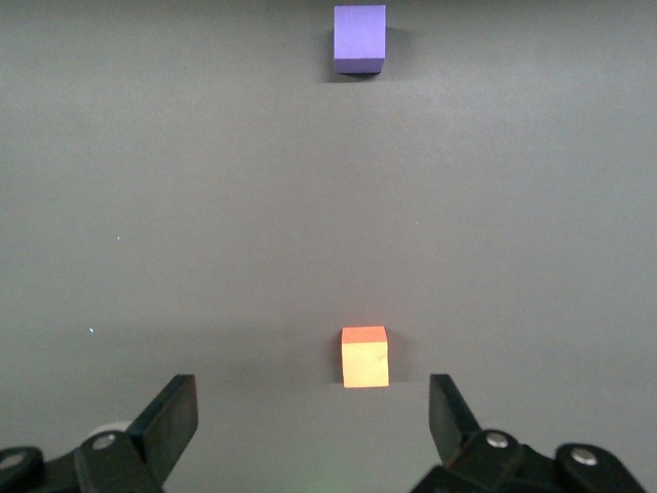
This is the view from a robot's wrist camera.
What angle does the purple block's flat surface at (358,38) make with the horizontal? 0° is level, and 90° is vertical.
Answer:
0 degrees.
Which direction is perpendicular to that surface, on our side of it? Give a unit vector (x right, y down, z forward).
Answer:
[-0.06, 0.15, -0.99]
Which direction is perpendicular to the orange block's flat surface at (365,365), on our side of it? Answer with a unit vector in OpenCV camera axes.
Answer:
[-0.03, 0.15, -0.99]
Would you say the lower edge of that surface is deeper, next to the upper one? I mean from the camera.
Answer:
Yes.
